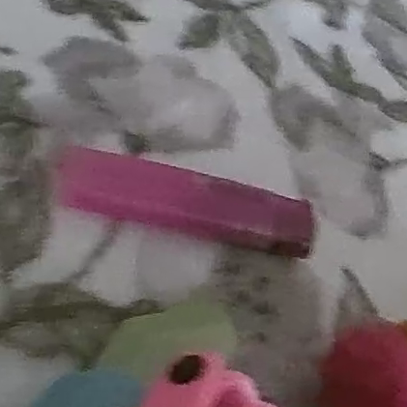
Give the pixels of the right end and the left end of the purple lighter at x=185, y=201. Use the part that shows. x=314, y=237 and x=55, y=171
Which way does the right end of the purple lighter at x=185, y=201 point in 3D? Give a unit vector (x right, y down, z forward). x=0.92, y=0.23, z=0.31
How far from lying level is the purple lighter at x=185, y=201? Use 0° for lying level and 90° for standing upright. 0 degrees
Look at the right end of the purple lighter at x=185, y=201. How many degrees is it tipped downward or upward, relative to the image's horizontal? 14 degrees down
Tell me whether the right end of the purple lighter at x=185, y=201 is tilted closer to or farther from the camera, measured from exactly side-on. farther
